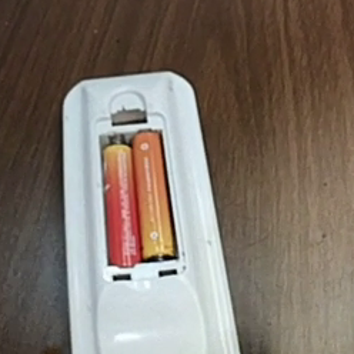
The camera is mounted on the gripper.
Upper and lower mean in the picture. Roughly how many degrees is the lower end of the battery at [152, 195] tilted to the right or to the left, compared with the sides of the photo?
to the right by 7 degrees
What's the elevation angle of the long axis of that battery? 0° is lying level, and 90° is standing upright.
0 degrees
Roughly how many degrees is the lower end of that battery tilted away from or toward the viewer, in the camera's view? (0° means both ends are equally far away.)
toward the viewer by 22 degrees
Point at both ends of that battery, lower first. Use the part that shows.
[160, 260] and [145, 131]
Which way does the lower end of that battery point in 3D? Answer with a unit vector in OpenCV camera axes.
[0.13, 0.91, -0.39]
